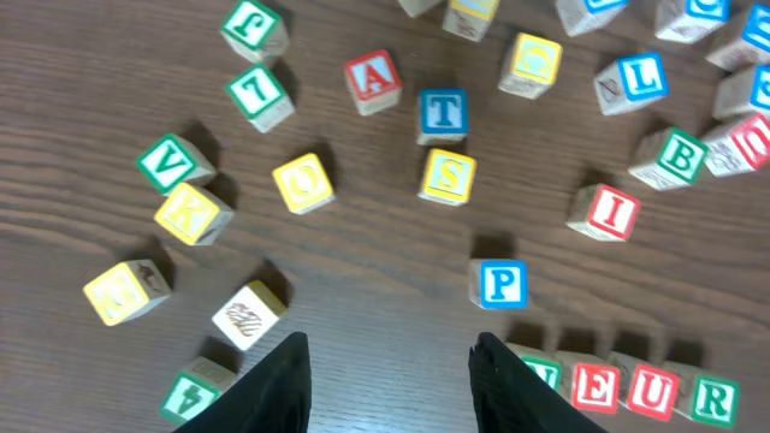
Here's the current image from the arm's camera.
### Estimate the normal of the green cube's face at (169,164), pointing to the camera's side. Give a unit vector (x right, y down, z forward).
[0.04, -0.06, -1.00]

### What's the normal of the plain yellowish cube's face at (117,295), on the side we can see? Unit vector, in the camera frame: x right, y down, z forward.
[0.05, -0.06, -1.00]

